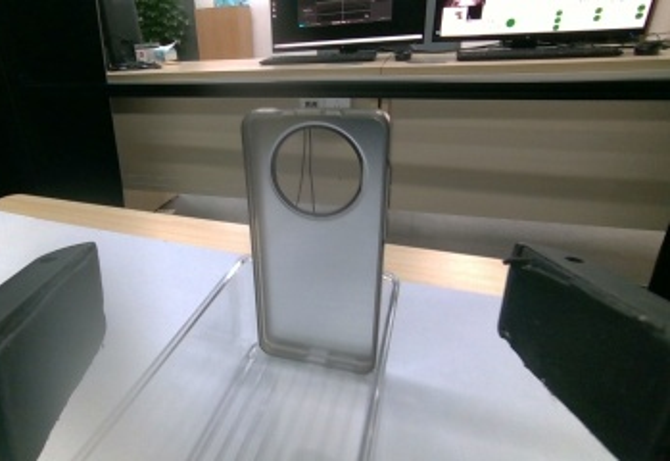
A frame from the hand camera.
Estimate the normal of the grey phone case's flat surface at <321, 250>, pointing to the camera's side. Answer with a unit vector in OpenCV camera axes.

[-0.17, 0.44, -0.88]

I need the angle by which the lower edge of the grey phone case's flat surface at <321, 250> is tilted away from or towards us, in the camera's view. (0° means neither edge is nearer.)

29 degrees away

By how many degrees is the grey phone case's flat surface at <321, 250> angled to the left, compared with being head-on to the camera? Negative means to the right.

13

